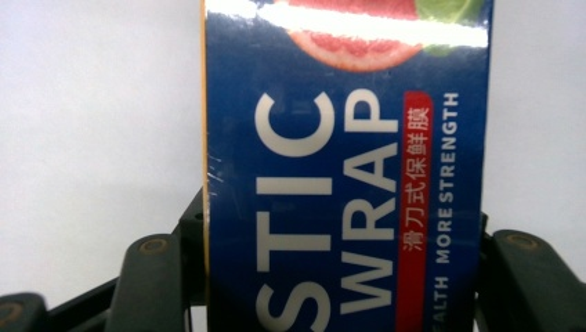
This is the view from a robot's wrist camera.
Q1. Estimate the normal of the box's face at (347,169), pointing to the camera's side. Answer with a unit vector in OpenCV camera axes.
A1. x=-0.02, y=0.09, z=-1.00

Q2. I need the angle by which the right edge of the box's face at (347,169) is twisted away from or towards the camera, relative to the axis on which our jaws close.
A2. Towards by 2 degrees

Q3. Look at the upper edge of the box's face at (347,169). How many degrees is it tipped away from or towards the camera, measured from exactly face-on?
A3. Towards by 6 degrees

